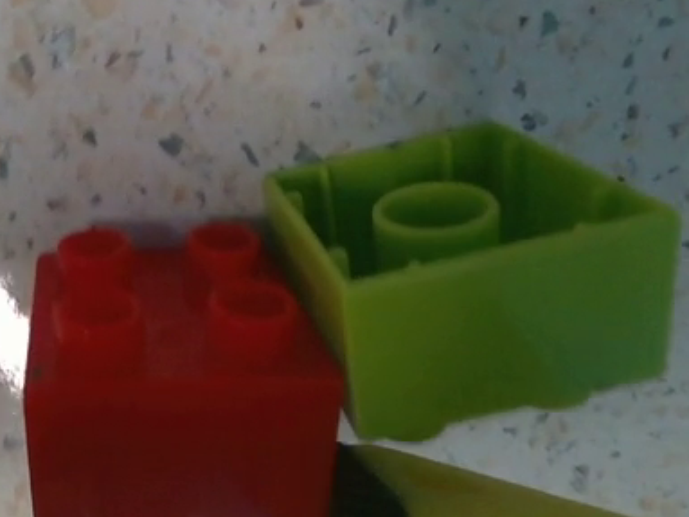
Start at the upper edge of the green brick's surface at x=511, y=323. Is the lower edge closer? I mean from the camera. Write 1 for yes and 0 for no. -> 0
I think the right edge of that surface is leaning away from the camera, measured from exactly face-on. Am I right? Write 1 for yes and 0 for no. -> 1
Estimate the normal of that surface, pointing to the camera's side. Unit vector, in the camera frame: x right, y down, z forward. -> (0.29, 0.40, -0.87)
